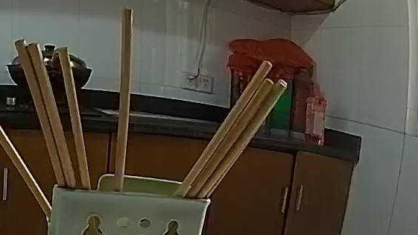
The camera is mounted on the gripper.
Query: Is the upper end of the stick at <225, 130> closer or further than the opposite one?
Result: closer
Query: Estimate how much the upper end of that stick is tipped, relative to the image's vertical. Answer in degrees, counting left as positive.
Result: -33
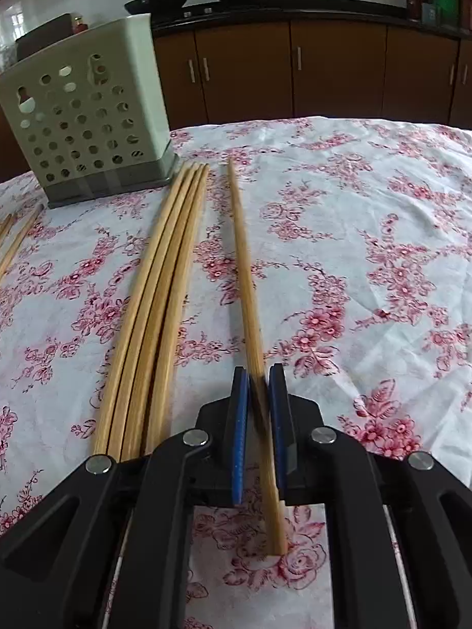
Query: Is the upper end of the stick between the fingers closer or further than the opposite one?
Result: further
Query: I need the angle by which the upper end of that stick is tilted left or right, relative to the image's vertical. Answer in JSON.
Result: {"direction": "left", "degrees": 7}
